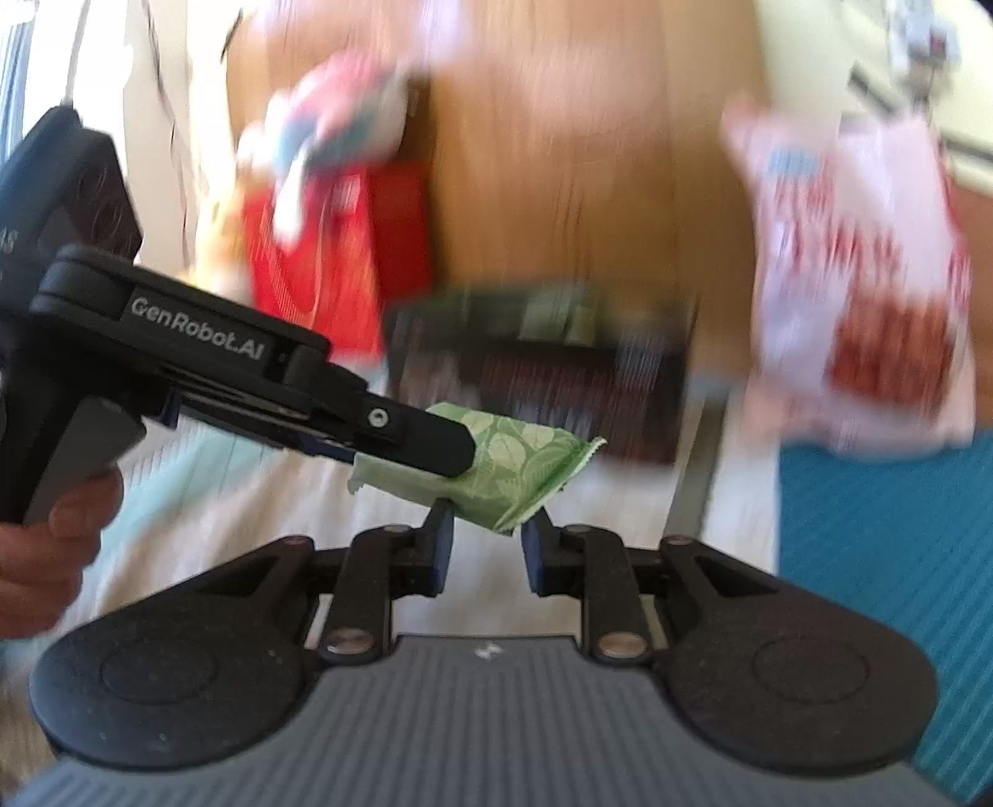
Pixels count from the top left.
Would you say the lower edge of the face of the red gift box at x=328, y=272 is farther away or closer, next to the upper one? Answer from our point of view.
Farther away.
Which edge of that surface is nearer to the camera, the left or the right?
Right.
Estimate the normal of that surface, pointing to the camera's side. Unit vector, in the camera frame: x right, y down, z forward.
x=-0.41, y=0.41, z=-0.81
